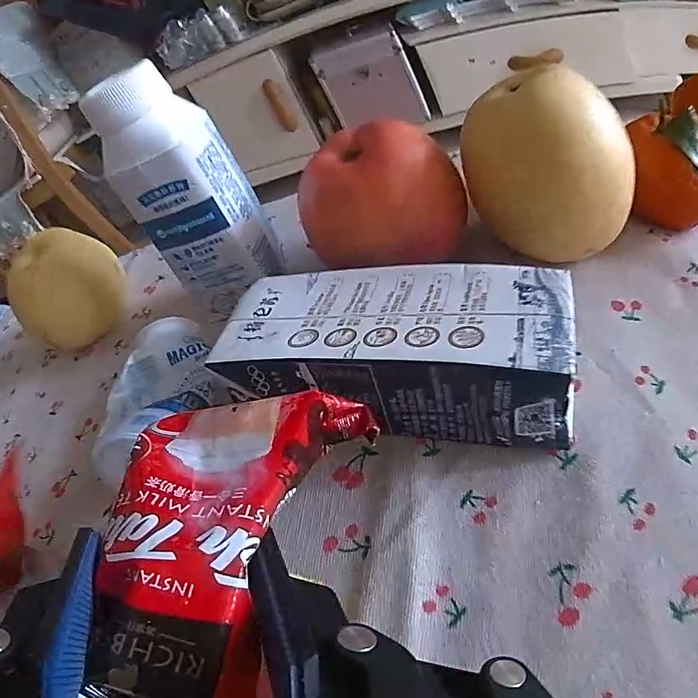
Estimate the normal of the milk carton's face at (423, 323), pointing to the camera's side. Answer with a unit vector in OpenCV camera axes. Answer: [-0.22, -0.75, -0.63]
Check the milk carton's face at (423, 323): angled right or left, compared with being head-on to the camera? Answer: left
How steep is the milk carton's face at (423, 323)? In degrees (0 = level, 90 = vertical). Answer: 7 deg
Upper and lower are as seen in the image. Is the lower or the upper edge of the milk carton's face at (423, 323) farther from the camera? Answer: the upper edge
